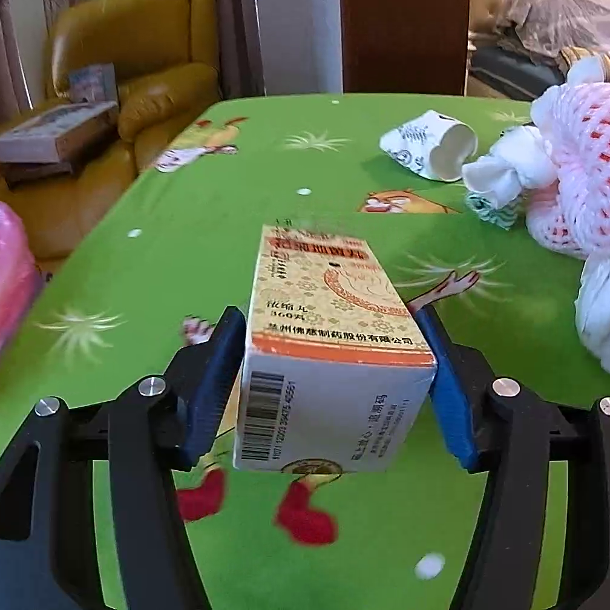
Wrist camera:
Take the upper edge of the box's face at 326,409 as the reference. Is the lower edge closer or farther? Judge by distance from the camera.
Farther
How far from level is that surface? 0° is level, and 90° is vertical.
72 deg
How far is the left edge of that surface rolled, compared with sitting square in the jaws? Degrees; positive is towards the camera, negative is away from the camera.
7
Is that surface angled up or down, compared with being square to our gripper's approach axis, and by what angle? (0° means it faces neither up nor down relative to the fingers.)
Down by 3 deg
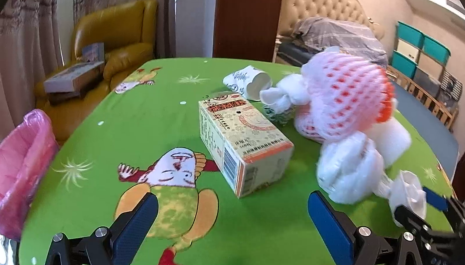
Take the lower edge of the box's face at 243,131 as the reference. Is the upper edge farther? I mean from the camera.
Yes
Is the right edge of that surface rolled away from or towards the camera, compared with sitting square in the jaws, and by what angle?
Away by 2 deg
